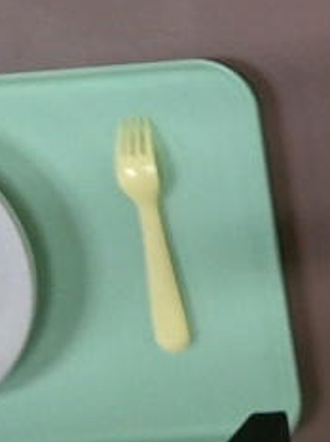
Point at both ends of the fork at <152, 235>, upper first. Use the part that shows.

<128, 118> and <176, 351>

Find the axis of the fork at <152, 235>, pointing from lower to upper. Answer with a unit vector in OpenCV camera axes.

[-0.19, -0.96, -0.20]

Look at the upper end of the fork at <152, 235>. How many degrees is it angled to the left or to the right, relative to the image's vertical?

12 degrees to the left

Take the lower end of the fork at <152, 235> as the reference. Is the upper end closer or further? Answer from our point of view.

closer

